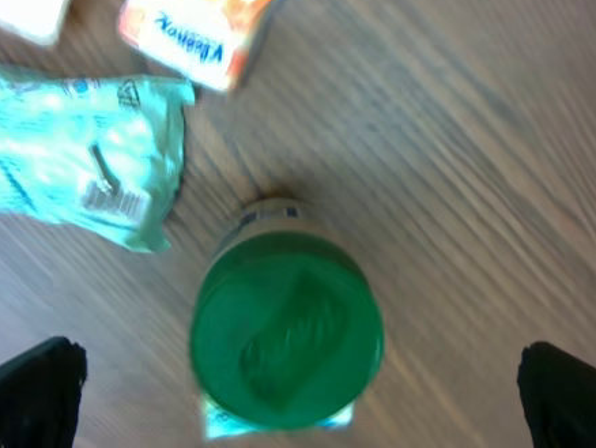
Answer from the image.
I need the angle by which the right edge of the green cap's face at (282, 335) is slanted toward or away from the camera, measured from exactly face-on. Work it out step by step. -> Normal (right, down, forward): [0.05, 0.16, -0.99]
Result: Away from the camera by 1 degree
